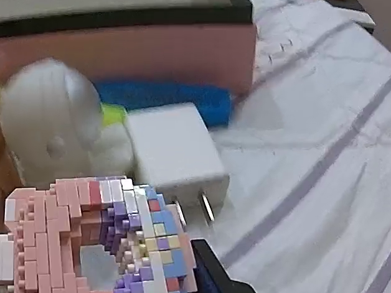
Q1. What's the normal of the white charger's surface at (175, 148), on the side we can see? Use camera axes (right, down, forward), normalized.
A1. [0.11, -0.71, -0.70]

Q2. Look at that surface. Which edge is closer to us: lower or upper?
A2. The lower edge.

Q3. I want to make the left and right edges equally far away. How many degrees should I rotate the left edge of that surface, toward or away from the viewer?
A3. Turn it 6° away from the viewer.

